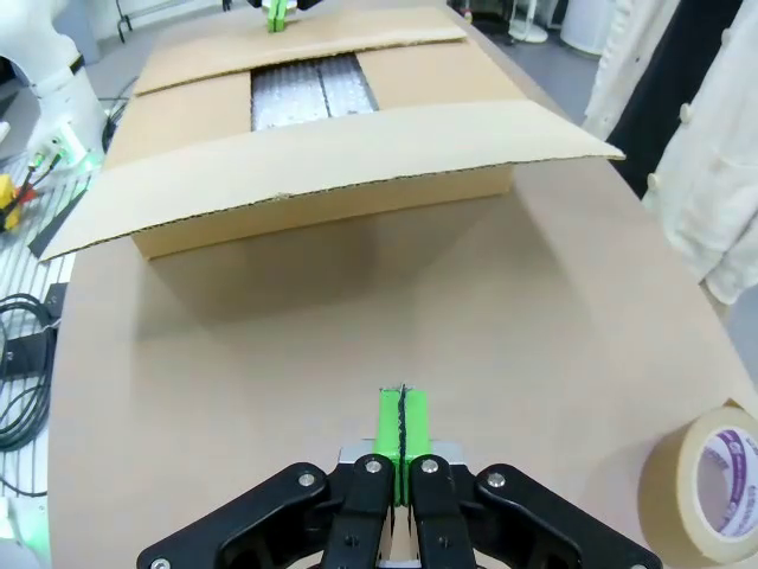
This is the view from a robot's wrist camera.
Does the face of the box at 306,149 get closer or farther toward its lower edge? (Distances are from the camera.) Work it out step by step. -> Normal (right, down, forward): (-0.07, -0.74, -0.66)
Result: closer
